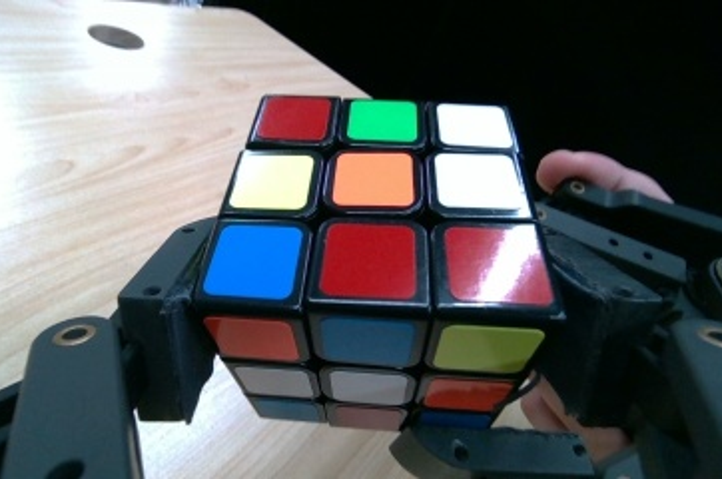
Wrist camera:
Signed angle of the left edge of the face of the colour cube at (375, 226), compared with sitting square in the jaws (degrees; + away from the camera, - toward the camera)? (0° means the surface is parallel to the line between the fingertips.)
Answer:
6
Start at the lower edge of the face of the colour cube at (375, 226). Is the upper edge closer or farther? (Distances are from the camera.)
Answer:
Farther.
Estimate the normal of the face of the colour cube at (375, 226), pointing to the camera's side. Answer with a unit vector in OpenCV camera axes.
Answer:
x=-0.02, y=-0.60, z=-0.80
